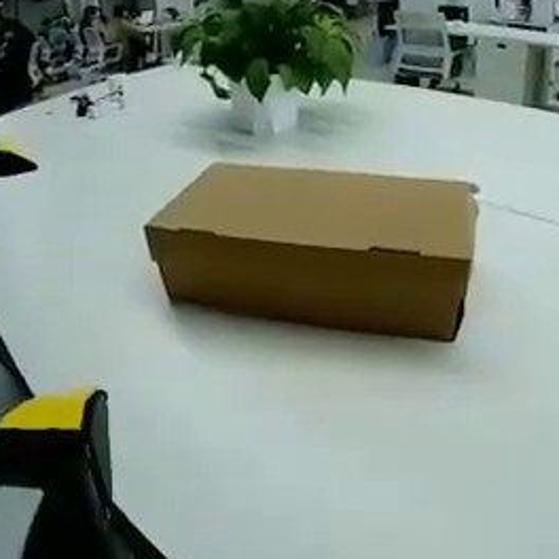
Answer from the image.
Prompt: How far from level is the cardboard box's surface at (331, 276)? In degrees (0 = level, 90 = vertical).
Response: 89 deg.

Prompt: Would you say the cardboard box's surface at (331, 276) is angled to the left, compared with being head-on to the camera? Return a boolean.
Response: True

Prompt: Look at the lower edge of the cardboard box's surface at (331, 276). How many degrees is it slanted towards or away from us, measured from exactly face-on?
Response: Away from us by 38 deg.

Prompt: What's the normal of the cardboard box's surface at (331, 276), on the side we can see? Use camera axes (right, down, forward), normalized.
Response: x=-0.33, y=0.61, z=-0.72

